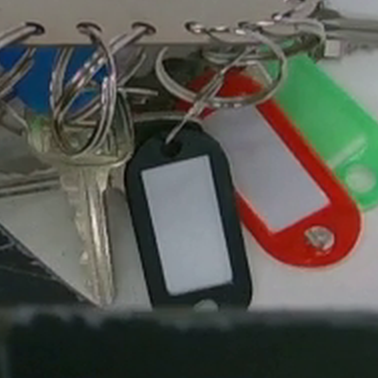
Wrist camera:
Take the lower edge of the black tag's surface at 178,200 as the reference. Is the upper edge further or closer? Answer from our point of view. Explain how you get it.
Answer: Normal (right, down, forward): (0.27, 0.18, -0.95)
Result: Closer
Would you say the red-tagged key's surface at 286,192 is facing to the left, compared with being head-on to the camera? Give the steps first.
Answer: Normal (right, down, forward): (0.18, -0.05, -0.98)
Result: No
